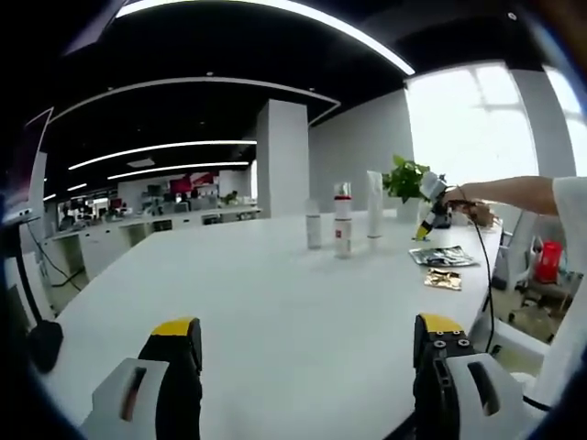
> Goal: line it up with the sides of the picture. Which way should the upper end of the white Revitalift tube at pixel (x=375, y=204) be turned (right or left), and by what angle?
Turn it left by 1 degree.
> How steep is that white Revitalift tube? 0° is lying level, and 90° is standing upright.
86 degrees.
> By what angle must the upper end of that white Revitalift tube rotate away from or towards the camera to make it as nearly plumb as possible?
Turn it towards the camera by 3 degrees.
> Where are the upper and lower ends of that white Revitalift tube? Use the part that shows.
(x=375, y=170) and (x=374, y=238)
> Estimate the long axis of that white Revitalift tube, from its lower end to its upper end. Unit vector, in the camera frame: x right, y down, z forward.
(0.00, -1.00, -0.08)
